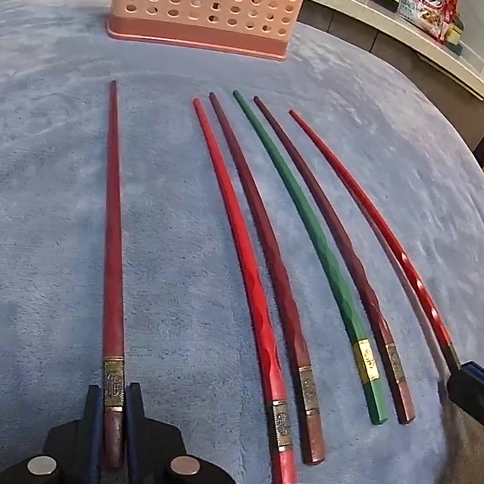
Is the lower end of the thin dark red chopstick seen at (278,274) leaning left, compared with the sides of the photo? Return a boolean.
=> False
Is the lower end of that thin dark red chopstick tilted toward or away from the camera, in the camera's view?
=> Toward the camera
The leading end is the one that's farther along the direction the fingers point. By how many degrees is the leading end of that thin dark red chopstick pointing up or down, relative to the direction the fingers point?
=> 47° up
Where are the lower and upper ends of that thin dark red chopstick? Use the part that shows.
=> (315,463) and (211,92)
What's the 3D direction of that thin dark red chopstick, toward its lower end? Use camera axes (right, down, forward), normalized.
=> x=0.21, y=0.80, z=-0.56
